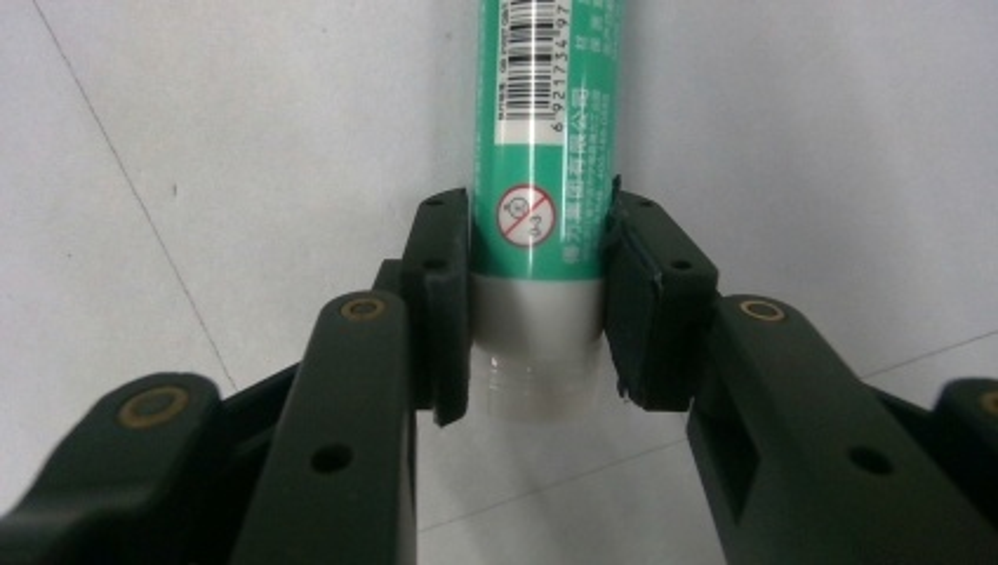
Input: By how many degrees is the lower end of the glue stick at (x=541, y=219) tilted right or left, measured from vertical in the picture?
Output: 2° left
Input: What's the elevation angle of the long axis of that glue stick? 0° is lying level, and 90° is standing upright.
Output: 6°
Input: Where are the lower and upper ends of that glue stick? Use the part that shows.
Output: (x=533, y=418) and (x=549, y=0)
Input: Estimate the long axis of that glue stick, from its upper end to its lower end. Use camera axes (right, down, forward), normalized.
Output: (-0.03, 1.00, 0.08)
